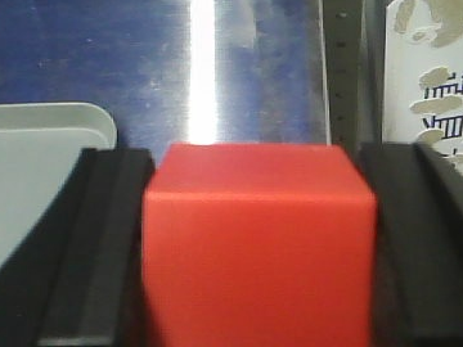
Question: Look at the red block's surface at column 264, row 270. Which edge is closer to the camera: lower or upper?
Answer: the upper edge

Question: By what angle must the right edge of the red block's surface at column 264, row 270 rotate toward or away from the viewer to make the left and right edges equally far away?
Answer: turn it 6 degrees toward the viewer

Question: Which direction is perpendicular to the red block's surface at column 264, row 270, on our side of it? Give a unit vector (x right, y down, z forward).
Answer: (0.04, 0.35, -0.94)

